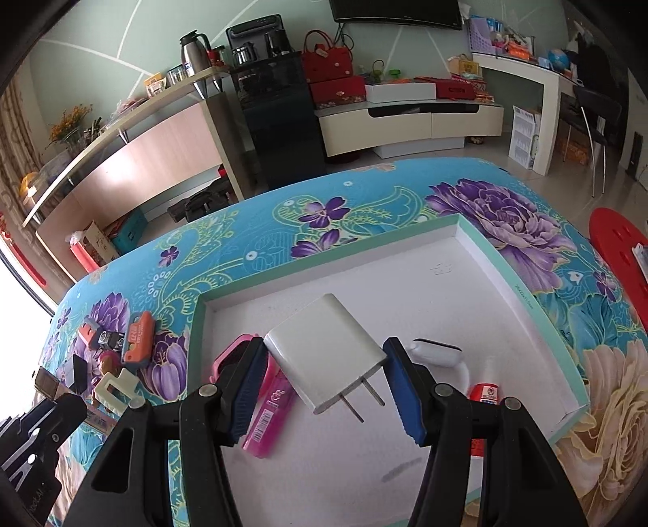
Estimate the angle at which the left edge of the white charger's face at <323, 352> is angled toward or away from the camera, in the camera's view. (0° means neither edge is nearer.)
away from the camera by 5 deg
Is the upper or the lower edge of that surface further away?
the upper edge
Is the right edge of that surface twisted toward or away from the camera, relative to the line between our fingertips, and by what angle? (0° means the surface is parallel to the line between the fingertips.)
toward the camera by 5 deg
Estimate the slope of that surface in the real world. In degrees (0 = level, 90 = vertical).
8 deg
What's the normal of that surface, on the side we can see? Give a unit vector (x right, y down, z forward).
[-0.09, -0.61, -0.79]
